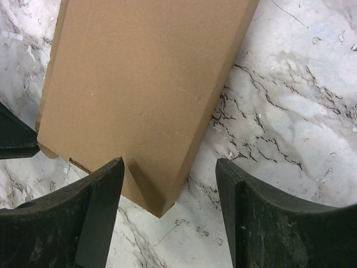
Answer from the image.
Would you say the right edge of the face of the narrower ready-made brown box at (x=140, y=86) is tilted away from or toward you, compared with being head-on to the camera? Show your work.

Normal (right, down, forward): (-0.36, 0.09, -0.93)
Result: Toward

